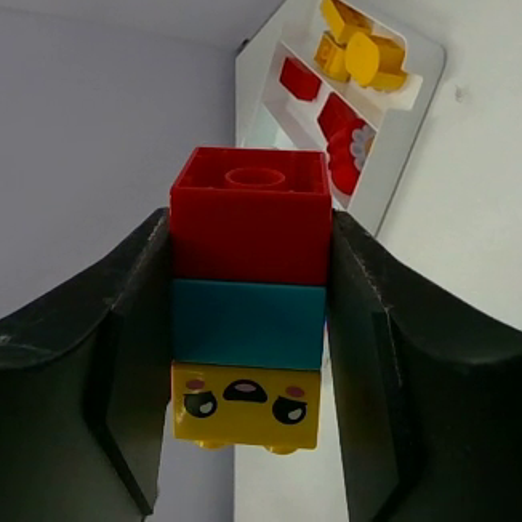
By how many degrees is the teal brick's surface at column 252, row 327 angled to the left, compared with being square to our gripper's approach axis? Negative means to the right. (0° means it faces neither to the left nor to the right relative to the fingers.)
1
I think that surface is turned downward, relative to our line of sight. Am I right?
Yes.
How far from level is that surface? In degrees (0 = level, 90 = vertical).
69 deg.
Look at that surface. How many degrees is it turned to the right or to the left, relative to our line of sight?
2 deg to the left.
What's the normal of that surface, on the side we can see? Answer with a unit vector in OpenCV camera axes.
x=-0.01, y=0.39, z=-0.92
